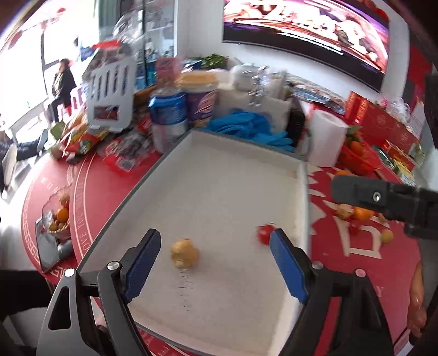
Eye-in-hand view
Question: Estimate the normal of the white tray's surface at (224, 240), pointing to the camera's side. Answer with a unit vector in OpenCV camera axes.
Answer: [0.07, -0.72, -0.69]

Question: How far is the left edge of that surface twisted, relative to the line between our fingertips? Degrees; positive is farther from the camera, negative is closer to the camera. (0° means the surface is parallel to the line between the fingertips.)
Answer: -2

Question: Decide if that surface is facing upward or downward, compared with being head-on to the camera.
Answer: Up.

